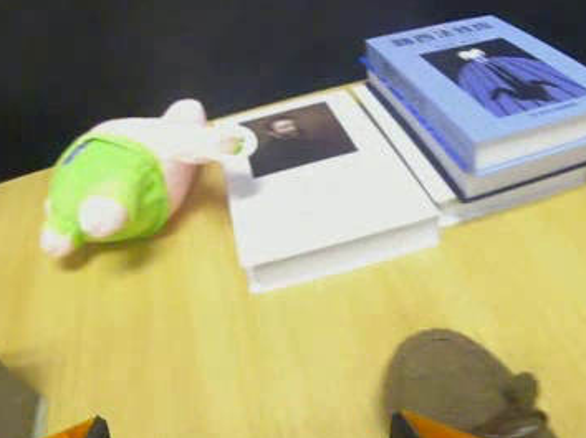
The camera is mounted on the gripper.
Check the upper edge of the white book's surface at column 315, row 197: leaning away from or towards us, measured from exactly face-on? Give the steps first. Normal (right, down, forward): x=-0.18, y=-0.73, z=-0.65
Result: away
